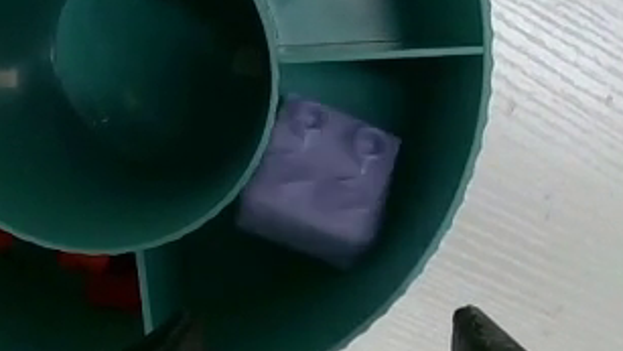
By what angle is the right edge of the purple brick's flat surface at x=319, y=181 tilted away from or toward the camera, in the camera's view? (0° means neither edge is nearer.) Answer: 7° away
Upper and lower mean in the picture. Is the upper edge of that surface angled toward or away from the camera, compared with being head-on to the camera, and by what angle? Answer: 3° toward
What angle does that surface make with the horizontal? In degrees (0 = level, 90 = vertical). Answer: 9°
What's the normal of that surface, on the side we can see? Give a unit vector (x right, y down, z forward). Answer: (0.10, 0.04, -0.99)
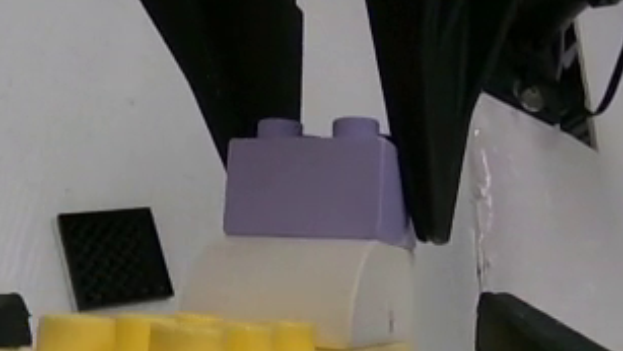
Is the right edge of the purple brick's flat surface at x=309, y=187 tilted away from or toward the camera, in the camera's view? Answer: toward
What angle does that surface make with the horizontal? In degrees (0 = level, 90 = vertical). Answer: 55°
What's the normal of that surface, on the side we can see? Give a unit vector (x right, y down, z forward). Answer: (-0.34, -0.20, -0.92)
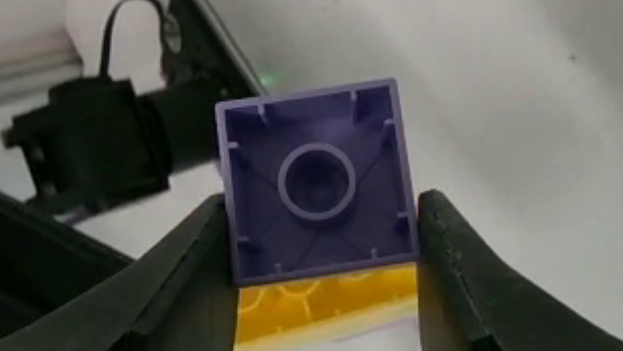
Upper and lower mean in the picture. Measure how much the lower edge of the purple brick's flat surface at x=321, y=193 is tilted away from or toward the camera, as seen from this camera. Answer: 17° toward
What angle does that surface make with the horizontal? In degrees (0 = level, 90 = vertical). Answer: 69°
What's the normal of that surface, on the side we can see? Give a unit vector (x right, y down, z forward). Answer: (-0.02, -0.31, -0.95)
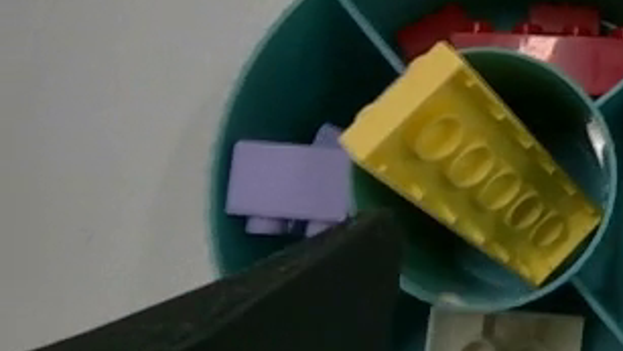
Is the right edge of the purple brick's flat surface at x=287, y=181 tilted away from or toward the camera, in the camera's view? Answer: toward
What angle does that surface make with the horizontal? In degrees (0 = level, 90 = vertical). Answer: 0°
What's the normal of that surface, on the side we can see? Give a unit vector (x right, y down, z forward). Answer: (-0.34, -0.10, -0.94)
